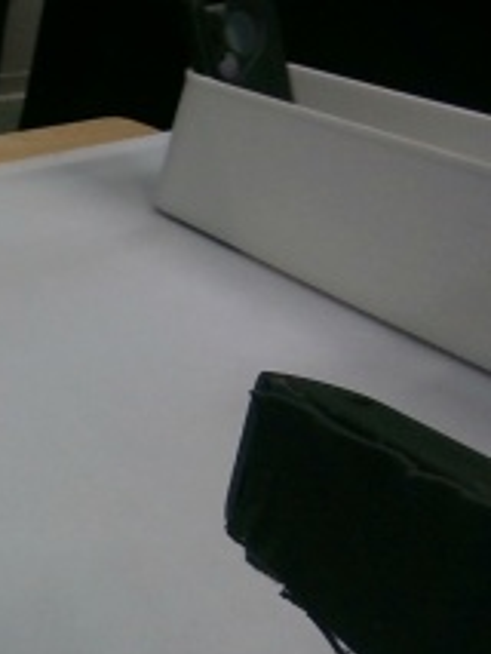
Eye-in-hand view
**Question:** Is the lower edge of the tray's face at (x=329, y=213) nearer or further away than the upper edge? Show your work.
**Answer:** Normal (right, down, forward): x=-0.53, y=0.29, z=-0.80
Result: Further away

